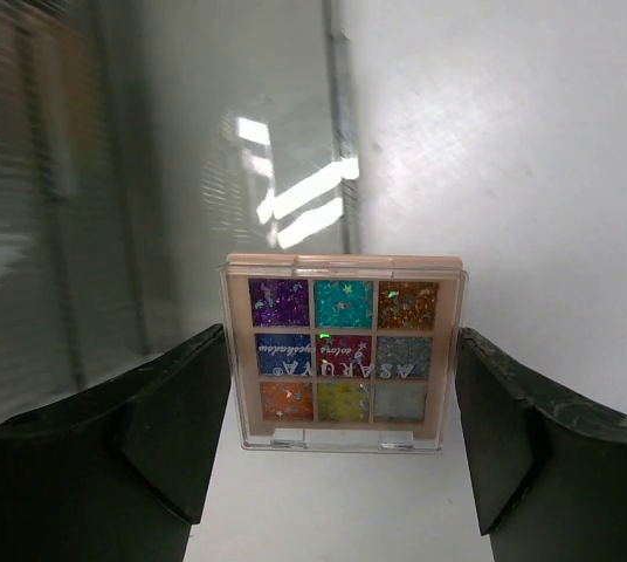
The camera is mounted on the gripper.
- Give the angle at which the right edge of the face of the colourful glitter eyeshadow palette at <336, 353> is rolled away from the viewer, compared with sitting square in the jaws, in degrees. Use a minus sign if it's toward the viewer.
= 1
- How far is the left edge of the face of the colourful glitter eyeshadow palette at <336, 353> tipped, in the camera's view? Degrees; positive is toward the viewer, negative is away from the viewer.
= -3
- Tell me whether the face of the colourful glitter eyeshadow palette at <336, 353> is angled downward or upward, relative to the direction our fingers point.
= upward
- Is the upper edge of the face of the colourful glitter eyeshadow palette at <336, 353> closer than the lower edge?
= yes
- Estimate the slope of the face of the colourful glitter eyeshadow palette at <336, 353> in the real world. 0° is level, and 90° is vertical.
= 20°
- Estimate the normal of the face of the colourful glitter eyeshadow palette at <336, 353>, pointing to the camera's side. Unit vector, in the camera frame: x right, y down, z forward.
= x=-0.09, y=0.42, z=-0.91
